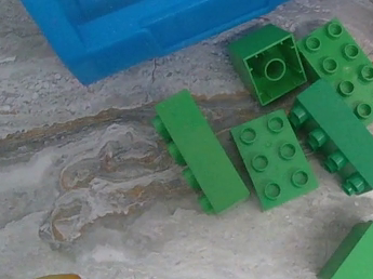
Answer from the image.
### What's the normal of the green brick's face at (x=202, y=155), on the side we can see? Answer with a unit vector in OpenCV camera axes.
[-0.11, -0.21, -0.97]

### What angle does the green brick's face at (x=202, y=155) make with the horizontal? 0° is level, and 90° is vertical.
1 degree.

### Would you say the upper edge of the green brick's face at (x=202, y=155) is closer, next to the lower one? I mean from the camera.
No.

